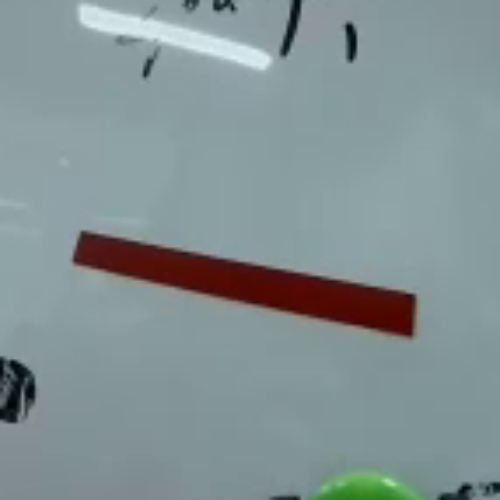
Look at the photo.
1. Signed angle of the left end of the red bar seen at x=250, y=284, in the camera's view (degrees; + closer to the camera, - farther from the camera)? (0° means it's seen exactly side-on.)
-29
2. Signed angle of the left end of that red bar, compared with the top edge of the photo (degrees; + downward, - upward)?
-11
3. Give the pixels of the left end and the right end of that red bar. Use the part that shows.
x=76, y=248 and x=416, y=315
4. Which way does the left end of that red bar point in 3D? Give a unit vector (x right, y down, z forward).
(-0.88, -0.15, 0.44)
